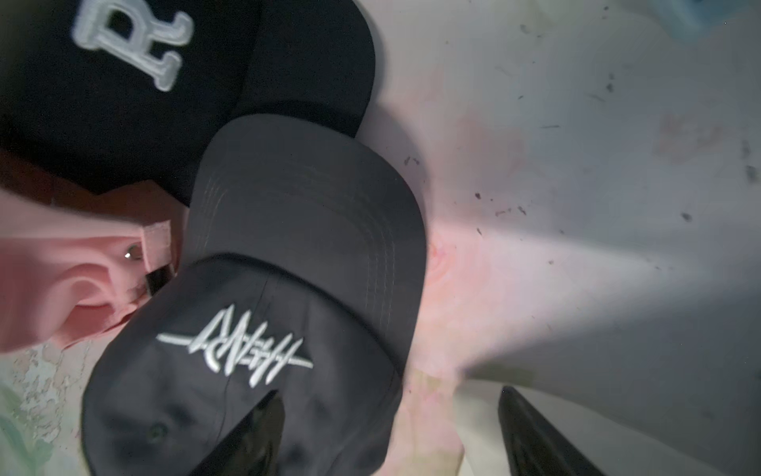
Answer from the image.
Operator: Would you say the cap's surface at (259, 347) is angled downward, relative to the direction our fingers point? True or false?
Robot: false
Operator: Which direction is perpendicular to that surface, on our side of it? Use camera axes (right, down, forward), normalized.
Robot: x=0.12, y=-0.05, z=-0.99
